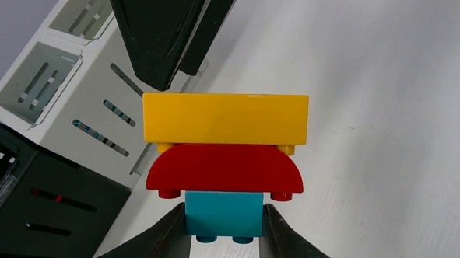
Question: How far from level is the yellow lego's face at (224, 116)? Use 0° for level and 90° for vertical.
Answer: 32°

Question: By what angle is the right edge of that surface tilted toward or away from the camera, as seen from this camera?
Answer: 3° toward

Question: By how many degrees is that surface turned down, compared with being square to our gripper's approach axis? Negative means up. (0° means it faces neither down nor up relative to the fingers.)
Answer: -43

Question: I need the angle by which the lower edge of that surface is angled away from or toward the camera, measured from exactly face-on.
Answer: 3° toward

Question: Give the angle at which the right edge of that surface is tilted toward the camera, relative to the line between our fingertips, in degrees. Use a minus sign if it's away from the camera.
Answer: 1

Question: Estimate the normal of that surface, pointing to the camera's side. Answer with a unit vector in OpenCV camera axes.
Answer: (-0.04, -0.02, -1.00)

